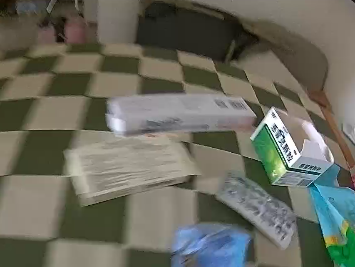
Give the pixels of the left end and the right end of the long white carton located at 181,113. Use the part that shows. 105,119 and 256,115
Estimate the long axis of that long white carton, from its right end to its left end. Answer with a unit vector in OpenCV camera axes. (-0.89, 0.09, -0.44)
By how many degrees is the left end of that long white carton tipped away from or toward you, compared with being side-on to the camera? toward by 30 deg
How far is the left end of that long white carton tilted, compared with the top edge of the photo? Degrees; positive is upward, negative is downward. -1
